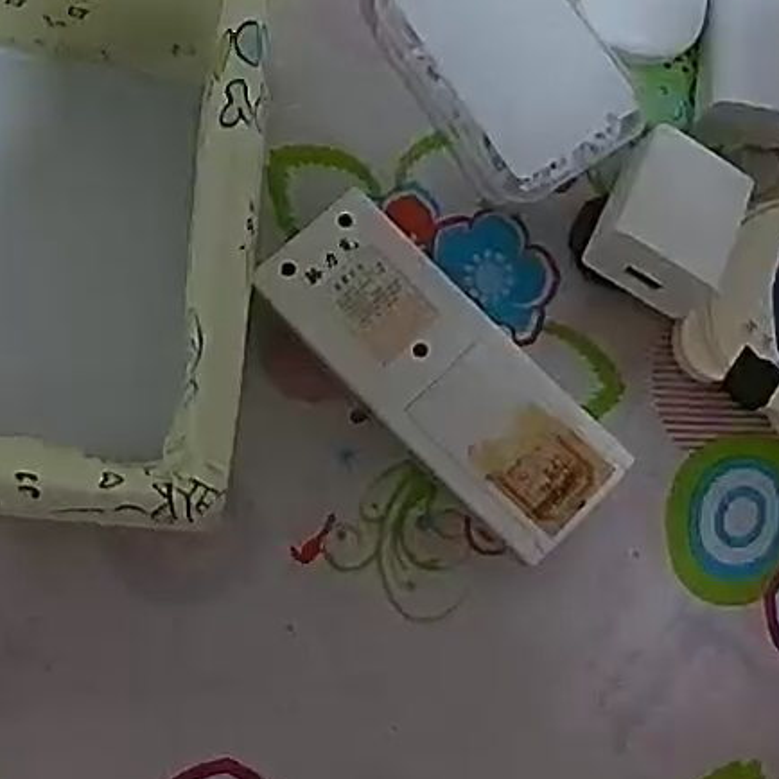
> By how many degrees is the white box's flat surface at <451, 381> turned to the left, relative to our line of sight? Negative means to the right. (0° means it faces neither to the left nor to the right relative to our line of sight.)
-10
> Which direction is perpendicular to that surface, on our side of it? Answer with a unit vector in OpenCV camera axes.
[0.12, -0.13, -0.98]
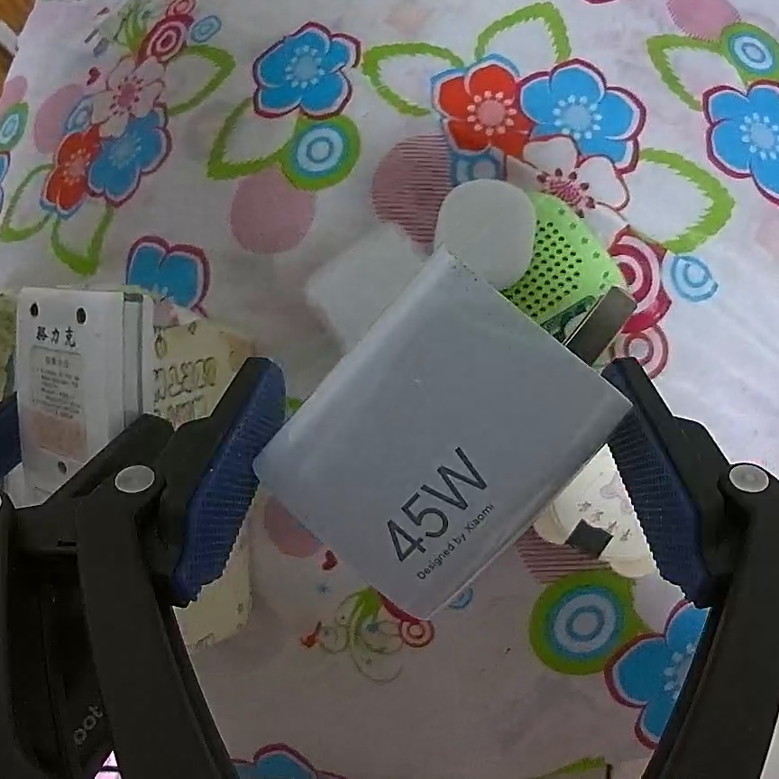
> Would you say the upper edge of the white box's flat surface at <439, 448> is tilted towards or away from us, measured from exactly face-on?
towards
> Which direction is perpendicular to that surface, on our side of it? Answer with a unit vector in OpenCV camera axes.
[-0.19, 0.07, -0.98]
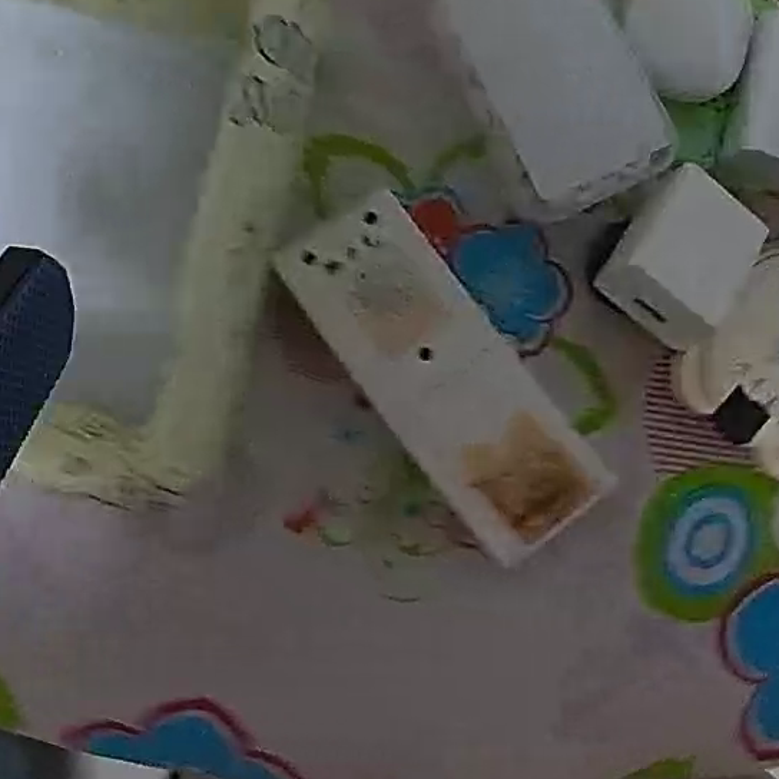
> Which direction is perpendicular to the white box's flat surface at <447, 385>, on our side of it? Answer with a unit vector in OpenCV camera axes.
[0.06, -0.03, -1.00]
